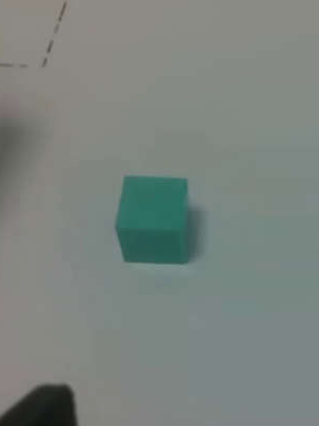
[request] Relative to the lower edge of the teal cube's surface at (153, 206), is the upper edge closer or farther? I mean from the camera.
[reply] Farther.
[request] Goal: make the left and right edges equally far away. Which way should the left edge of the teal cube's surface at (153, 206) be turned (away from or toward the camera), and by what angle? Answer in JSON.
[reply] {"turn": "toward", "degrees": 6}
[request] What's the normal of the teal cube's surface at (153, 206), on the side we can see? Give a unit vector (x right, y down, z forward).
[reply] x=-0.08, y=-0.57, z=-0.82
